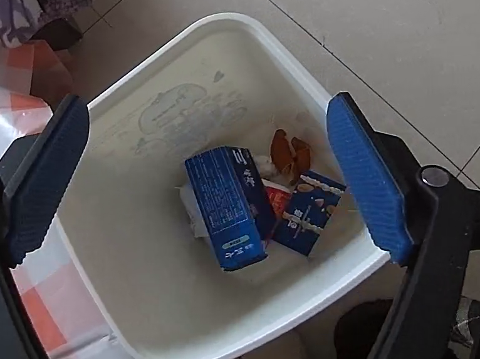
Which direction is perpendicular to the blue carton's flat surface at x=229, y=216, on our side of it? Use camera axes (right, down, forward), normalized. (-0.39, -0.24, -0.89)
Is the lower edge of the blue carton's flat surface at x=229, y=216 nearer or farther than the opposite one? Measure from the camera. Nearer
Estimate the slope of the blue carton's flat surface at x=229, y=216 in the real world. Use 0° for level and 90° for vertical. 13°
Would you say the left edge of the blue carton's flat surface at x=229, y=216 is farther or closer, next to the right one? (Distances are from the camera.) Farther
